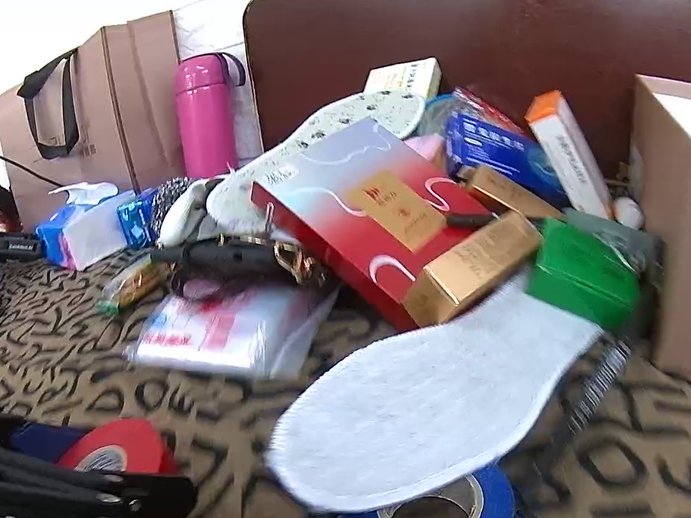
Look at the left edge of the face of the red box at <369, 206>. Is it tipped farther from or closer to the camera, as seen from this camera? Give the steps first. Normal (right, down, forward): x=0.23, y=-0.56, z=-0.80
Result: Closer
